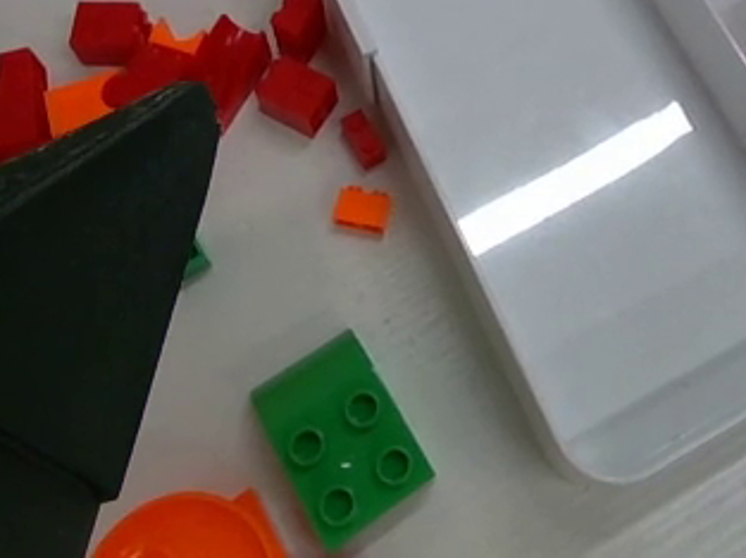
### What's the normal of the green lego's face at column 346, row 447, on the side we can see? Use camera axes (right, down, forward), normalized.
x=-0.05, y=-0.28, z=-0.96

